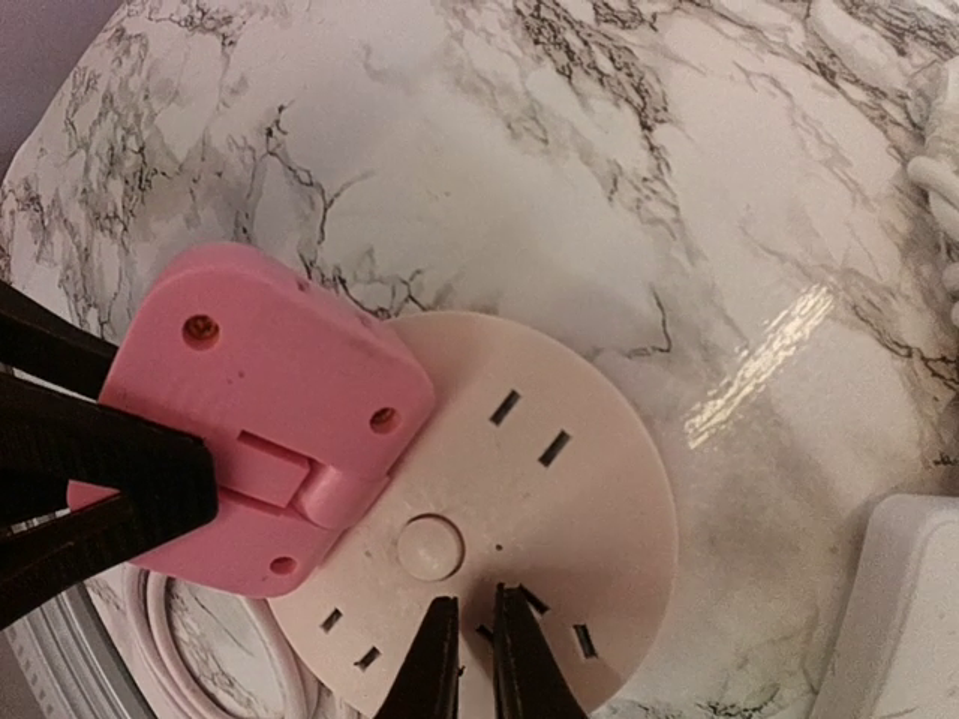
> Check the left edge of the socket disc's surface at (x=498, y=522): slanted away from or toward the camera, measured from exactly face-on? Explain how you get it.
Normal (right, down, forward): [-0.28, -0.13, -0.95]
Result: away from the camera
